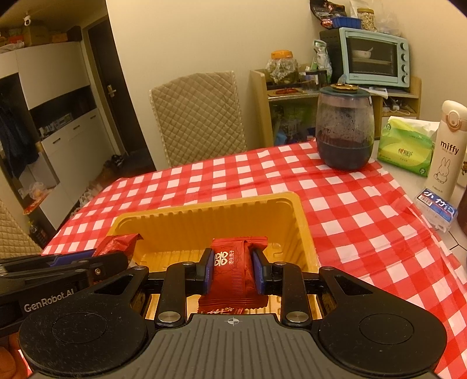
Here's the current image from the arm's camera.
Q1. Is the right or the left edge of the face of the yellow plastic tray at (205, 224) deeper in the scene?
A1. The left edge.

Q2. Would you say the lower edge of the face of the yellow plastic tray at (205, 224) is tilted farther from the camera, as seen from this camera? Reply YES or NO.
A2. YES

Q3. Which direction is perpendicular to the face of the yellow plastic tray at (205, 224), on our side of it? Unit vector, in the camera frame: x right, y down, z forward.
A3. [-0.10, 0.34, -0.93]

